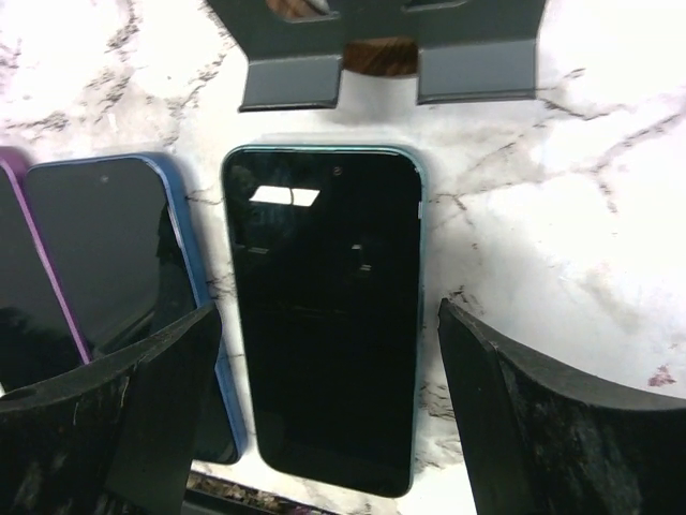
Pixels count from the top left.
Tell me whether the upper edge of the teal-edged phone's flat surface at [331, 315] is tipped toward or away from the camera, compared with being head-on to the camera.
Toward

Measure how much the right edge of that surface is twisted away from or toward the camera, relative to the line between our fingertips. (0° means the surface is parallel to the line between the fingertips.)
15° toward

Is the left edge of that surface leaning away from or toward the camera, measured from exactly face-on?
Away

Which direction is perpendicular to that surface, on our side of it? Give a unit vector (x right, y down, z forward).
[-0.26, 0.36, -0.90]

